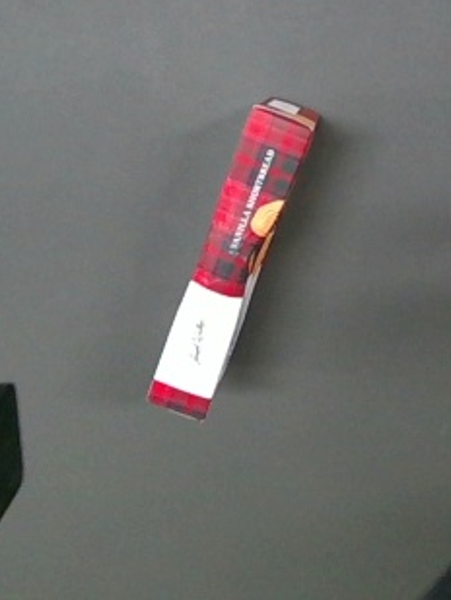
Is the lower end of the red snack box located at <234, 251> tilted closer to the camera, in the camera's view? No.
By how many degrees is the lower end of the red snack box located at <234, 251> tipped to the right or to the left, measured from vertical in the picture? 21° left.
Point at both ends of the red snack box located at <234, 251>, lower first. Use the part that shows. <174, 410> and <290, 102>
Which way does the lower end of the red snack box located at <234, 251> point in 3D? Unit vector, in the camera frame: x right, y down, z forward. (-0.33, 0.87, 0.37)
